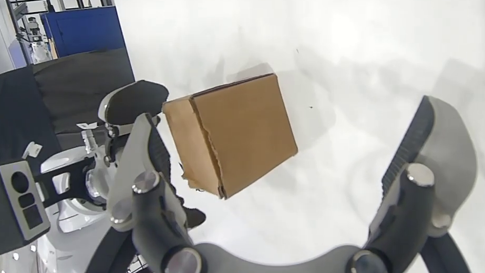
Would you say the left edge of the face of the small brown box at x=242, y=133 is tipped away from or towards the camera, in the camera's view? Towards.
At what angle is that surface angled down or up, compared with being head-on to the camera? Down by 5°.
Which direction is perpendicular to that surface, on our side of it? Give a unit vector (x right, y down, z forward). [0.51, 0.08, -0.85]
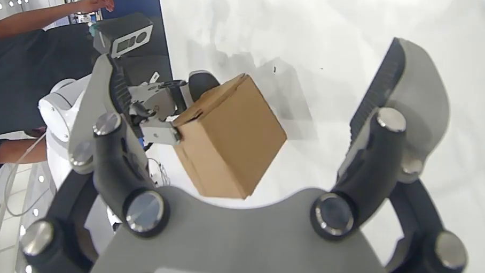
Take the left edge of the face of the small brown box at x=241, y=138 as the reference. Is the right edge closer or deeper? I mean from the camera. Deeper.
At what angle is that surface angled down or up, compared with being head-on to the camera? Down by 3°.
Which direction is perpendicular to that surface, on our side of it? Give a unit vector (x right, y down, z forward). [0.58, 0.03, -0.81]
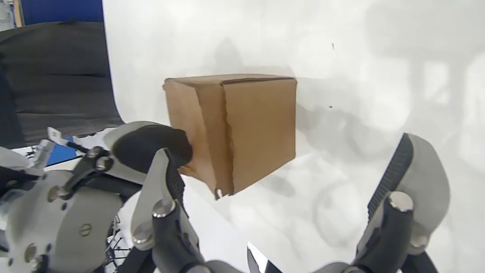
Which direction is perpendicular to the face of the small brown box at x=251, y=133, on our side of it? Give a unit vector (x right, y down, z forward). [0.65, 0.19, -0.74]
